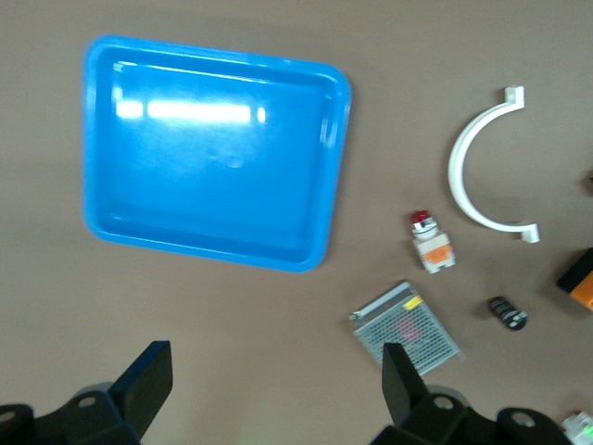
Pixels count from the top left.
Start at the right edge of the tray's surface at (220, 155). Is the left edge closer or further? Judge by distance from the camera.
Further
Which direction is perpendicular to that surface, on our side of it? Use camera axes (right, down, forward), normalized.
x=-0.07, y=0.22, z=-0.97
